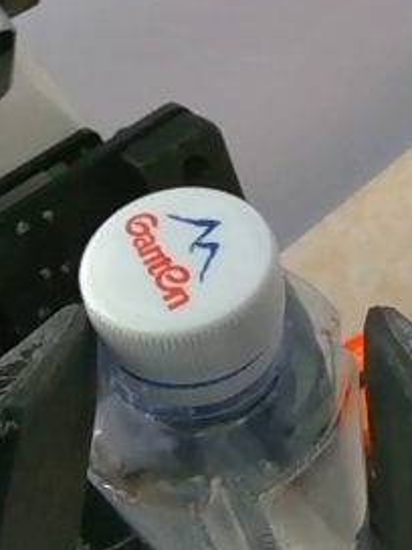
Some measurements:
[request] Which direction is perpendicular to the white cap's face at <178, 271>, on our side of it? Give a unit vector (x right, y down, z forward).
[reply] x=-0.23, y=-0.63, z=-0.74
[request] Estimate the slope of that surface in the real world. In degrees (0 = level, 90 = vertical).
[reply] 28°
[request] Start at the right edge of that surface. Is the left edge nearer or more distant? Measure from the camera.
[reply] more distant
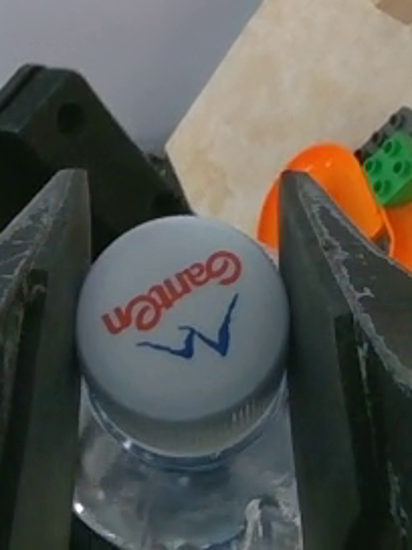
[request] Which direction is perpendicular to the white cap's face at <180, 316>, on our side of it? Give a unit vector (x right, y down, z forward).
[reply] x=0.07, y=-0.33, z=-0.94
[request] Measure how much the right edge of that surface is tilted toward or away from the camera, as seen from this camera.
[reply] away from the camera by 3°
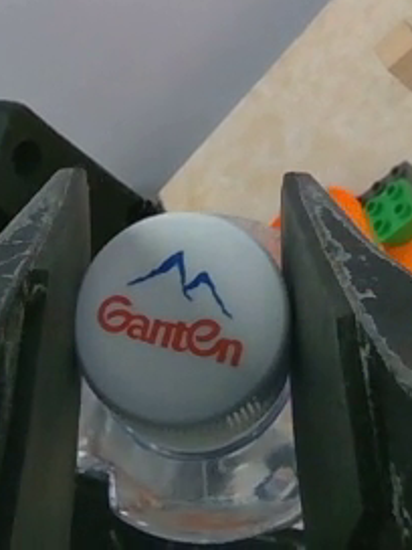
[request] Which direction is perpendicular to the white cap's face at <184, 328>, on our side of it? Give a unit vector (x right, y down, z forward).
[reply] x=-0.01, y=-0.19, z=-0.98
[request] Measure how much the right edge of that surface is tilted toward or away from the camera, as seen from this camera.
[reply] toward the camera by 2°
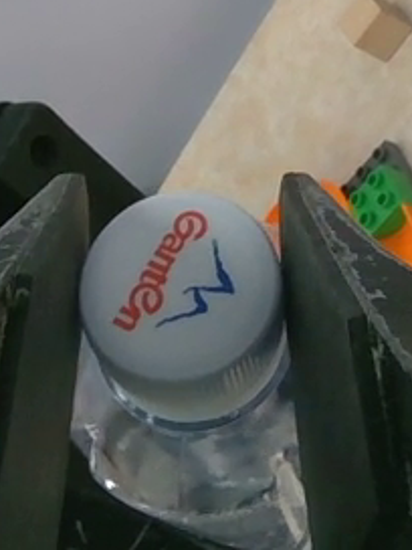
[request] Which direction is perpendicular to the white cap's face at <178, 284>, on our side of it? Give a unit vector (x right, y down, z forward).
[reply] x=-0.03, y=-0.32, z=-0.95
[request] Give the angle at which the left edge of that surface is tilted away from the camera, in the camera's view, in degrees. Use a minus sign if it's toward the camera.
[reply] 4
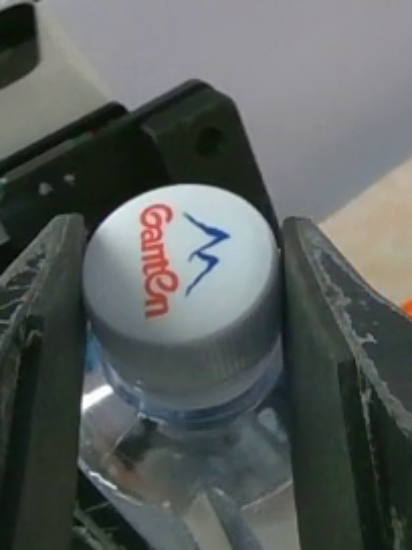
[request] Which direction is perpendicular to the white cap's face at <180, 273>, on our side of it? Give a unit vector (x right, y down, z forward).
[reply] x=-0.06, y=-0.56, z=-0.83
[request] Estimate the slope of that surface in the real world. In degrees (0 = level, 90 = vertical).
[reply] 40°
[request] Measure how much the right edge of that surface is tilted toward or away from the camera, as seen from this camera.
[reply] toward the camera by 6°
